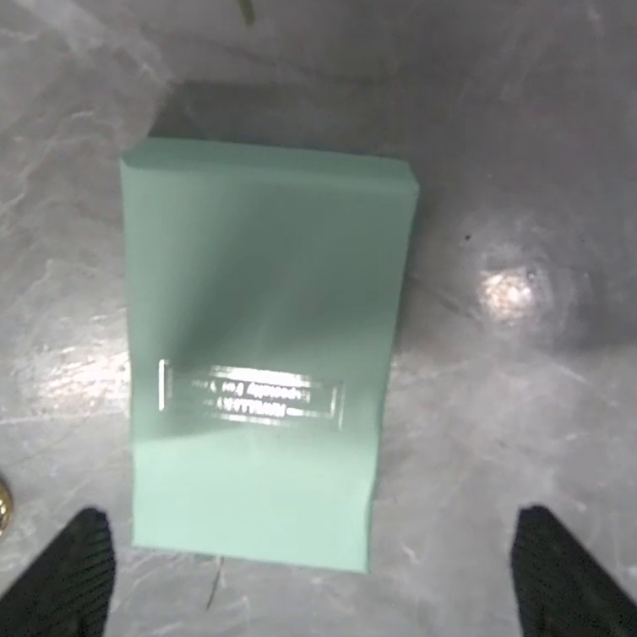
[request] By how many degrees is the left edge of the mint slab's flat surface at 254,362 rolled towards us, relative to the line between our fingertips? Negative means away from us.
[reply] -3
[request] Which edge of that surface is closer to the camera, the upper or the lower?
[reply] upper
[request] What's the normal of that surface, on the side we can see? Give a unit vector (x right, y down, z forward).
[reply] x=-0.01, y=0.46, z=-0.89
